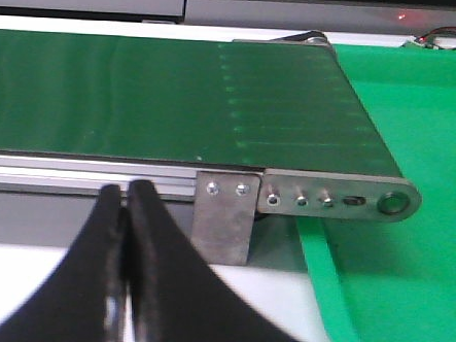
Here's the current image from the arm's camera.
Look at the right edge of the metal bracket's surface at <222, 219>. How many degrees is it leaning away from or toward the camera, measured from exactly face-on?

Away by 4°

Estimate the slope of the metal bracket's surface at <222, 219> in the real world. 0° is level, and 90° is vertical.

88°

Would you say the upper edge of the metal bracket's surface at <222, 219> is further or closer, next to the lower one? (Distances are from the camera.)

Closer

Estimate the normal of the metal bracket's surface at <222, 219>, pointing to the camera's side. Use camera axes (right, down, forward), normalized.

x=0.06, y=0.65, z=-0.76

